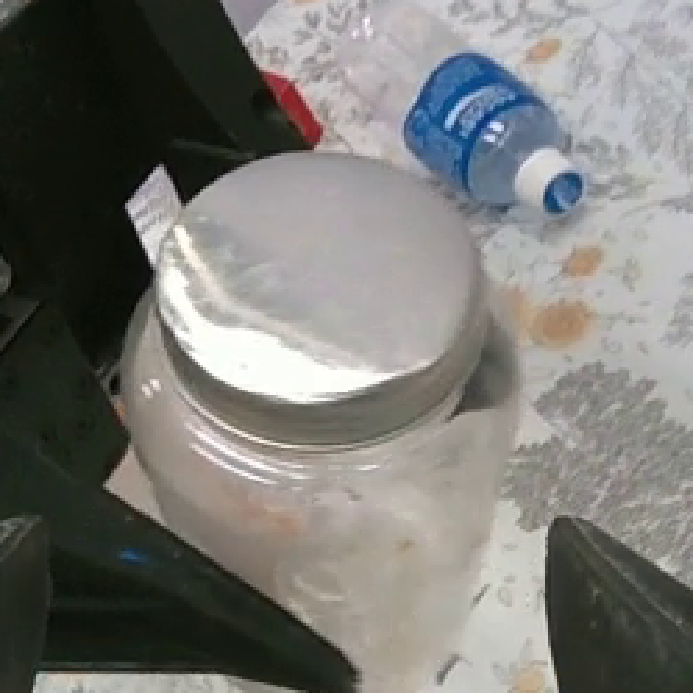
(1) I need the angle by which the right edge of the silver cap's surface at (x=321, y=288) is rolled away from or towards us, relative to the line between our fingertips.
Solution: 2° towards us
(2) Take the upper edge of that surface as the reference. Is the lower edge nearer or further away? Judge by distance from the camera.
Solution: nearer
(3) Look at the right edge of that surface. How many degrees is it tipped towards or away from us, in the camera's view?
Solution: 2° towards us
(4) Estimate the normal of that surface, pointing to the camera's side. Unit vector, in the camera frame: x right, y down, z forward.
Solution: [-0.01, -0.56, -0.83]
